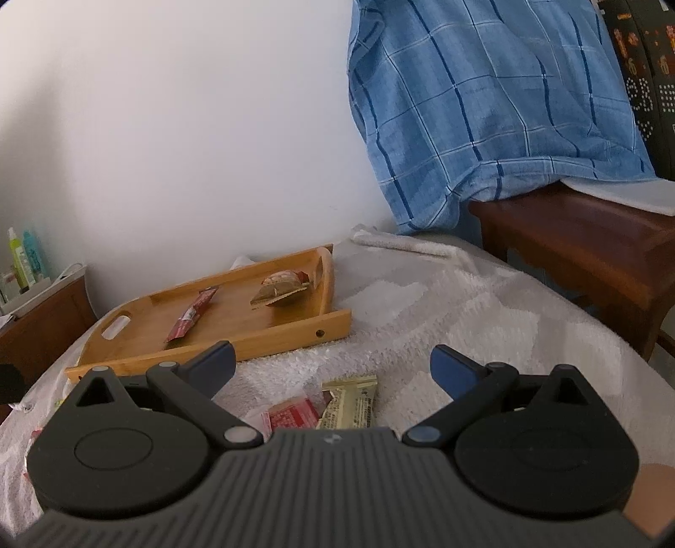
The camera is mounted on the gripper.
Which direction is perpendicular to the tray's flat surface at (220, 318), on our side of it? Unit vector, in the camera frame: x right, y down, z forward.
[-0.25, -0.90, -0.35]
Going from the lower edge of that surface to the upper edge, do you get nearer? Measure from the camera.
no
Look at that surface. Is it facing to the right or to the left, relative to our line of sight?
left
